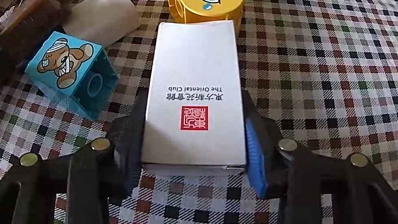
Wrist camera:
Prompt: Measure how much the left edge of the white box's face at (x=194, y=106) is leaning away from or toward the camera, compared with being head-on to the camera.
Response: Away from the camera by 2°.

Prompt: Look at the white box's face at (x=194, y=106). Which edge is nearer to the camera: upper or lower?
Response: The lower edge.

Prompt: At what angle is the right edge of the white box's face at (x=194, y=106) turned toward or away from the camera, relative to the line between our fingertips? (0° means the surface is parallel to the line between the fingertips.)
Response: Toward the camera by 2°.

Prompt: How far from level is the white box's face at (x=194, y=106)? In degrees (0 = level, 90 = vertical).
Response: 1°.

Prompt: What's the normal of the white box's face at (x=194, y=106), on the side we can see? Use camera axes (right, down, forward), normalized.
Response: x=-0.01, y=-0.39, z=-0.92

